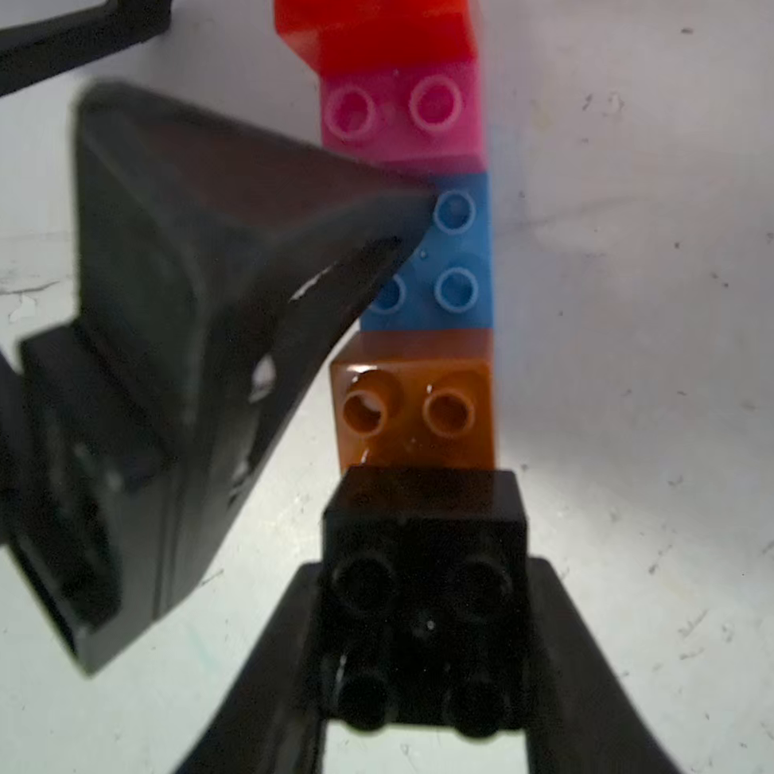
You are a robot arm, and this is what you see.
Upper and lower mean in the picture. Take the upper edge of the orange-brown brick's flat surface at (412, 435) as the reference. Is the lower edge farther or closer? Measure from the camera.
Farther.
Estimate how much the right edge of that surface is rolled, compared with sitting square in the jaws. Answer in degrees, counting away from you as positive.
-6
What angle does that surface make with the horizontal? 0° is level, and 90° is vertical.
8°.
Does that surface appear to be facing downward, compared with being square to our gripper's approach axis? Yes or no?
No.
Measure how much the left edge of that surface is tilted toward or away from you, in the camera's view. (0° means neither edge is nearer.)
7° away from me.
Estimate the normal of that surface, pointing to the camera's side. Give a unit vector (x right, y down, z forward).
x=-0.16, y=0.31, z=-0.94
